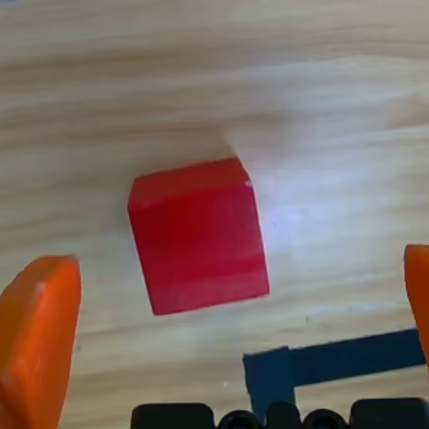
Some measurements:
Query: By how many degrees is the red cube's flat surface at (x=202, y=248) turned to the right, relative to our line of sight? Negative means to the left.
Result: 3
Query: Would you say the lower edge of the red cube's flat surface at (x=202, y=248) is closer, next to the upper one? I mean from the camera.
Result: No
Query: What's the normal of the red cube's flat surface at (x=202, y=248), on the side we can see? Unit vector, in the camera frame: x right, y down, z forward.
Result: (0.06, 0.31, -0.95)
